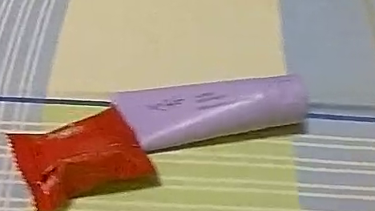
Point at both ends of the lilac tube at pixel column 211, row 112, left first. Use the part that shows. column 116, row 127 and column 306, row 97
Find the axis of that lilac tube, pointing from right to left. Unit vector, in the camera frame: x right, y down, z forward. [-0.99, 0.16, -0.02]
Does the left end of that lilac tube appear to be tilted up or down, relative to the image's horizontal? Down.
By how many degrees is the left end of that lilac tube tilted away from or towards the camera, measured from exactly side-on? 3° towards the camera.
